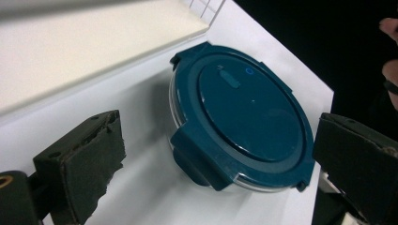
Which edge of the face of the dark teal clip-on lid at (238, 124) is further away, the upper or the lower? upper
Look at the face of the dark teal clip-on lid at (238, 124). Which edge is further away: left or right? right
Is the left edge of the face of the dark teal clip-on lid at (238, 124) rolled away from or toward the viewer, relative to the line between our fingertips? toward
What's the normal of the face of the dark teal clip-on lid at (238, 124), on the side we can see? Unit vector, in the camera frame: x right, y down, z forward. (0.41, -0.54, -0.73)
